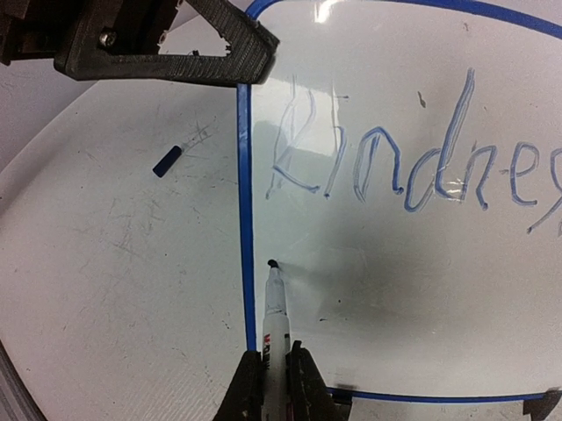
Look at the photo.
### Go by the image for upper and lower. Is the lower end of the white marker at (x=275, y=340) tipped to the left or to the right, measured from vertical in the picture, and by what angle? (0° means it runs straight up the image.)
0 degrees

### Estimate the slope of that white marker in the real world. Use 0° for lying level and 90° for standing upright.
35 degrees

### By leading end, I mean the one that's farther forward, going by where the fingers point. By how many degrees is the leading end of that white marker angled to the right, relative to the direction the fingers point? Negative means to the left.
0

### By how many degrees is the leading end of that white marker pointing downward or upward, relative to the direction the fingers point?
down by 6 degrees

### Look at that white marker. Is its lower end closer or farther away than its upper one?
closer

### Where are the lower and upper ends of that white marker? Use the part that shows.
(x=276, y=420) and (x=275, y=260)

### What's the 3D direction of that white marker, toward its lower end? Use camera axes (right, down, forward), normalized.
x=0.02, y=0.35, z=-0.94

